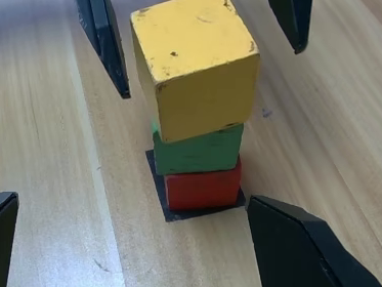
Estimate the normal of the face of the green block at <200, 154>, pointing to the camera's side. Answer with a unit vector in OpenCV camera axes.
(0.11, 0.79, -0.61)
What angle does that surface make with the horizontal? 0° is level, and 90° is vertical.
89°
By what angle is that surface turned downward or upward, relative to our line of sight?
54° downward
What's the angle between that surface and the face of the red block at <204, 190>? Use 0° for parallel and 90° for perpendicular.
2°
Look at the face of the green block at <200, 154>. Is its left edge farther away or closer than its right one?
Closer
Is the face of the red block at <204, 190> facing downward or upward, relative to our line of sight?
Downward
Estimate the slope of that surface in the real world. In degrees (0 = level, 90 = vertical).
88°
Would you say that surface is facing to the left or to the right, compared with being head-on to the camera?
To the right
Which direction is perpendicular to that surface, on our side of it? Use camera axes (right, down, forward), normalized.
(0.14, 0.78, -0.62)
